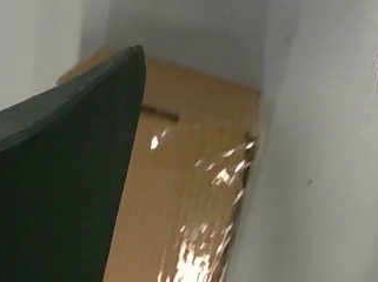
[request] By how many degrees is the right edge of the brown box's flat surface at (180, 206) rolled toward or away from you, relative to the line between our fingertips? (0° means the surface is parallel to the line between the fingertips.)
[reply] Toward by 8°.
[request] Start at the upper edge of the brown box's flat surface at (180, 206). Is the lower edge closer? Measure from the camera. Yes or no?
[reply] No.
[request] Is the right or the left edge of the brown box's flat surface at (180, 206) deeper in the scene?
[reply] Left.
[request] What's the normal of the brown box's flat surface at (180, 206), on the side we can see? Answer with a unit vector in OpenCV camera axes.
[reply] (-0.30, 0.41, -0.86)
